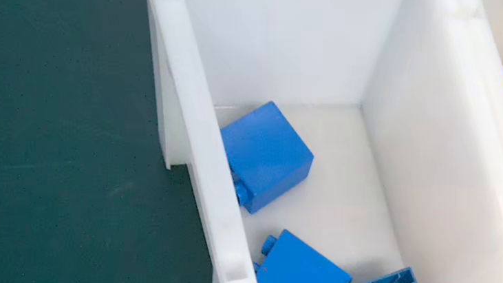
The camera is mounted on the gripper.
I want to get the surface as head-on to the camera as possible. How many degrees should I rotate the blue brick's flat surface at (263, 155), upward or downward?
Turn it 34° down
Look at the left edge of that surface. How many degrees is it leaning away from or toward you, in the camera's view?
9° toward
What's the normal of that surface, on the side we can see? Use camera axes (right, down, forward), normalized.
[0.11, -0.57, -0.81]
